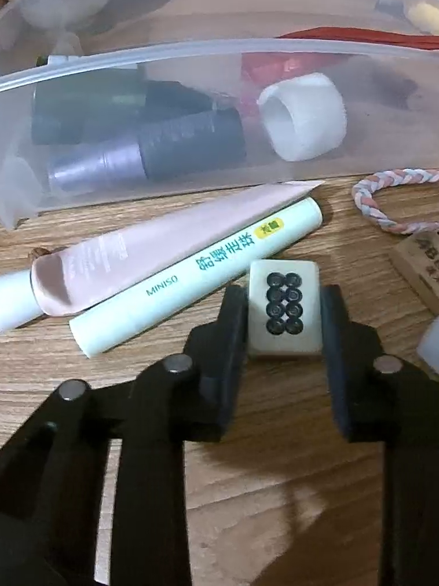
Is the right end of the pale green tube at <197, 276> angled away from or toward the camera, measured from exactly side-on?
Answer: away
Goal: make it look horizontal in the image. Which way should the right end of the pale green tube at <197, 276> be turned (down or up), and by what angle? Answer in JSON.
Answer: {"turn": "down", "degrees": 30}
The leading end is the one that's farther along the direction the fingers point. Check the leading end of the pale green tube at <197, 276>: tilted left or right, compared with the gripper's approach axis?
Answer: right
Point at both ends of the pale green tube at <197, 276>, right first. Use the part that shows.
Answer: <318, 206> and <77, 343>
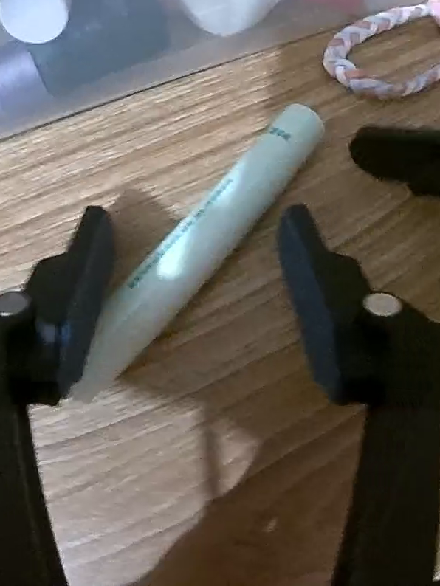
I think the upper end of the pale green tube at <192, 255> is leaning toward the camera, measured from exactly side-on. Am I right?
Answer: no
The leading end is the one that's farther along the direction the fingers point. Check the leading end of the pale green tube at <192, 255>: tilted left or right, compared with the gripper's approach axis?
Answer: right
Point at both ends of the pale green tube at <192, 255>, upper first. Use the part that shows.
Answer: <312, 110> and <65, 391>
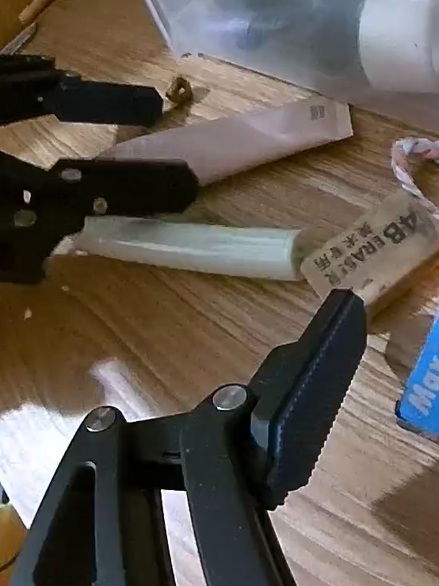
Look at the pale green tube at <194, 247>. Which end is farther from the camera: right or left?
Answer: the left end
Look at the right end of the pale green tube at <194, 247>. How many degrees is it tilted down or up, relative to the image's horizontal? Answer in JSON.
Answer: {"direction": "down", "degrees": 6}
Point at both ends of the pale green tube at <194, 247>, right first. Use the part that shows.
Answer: <321, 258> and <70, 232>
